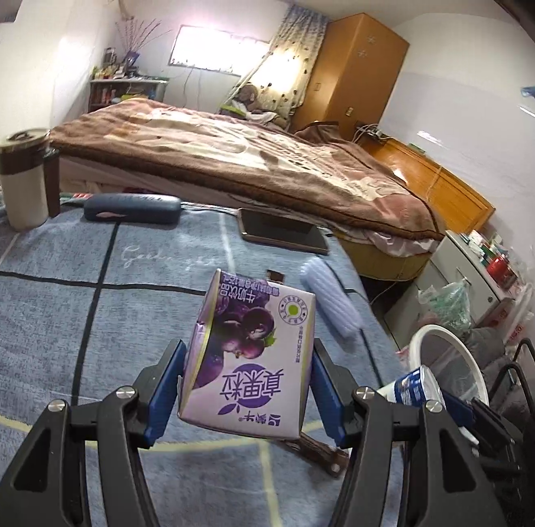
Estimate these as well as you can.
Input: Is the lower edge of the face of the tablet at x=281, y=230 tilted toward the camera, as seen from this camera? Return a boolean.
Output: true
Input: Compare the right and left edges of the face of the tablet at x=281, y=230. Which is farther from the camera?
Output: right
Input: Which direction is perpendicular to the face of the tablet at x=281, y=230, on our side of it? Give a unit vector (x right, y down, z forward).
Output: [0.36, -0.69, -0.63]
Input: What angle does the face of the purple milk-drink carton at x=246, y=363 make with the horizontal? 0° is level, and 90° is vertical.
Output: 19°
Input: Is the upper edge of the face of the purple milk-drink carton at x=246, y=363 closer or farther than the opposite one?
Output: farther
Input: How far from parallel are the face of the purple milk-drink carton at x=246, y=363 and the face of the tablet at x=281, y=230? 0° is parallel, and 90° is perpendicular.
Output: 17°
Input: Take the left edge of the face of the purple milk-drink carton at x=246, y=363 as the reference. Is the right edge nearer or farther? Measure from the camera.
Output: farther
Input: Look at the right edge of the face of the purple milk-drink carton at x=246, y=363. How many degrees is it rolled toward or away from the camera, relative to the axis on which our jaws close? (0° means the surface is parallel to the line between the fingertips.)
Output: away by 8°
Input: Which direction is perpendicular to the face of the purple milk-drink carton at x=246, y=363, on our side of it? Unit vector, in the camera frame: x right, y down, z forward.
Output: [0.23, -0.52, -0.82]
